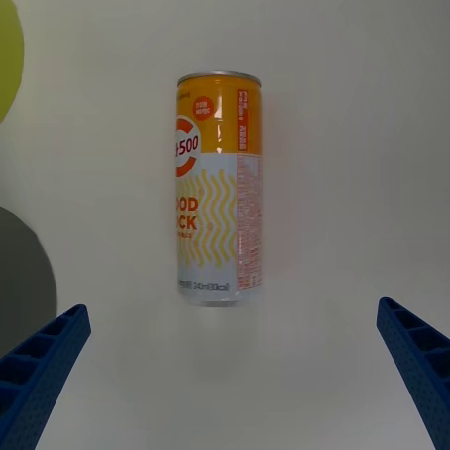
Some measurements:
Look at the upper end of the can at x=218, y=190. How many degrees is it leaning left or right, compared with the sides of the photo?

1° left

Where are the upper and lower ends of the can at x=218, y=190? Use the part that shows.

x=216, y=72 and x=219, y=306

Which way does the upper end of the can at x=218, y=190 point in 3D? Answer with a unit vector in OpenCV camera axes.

(-0.01, -1.00, -0.07)

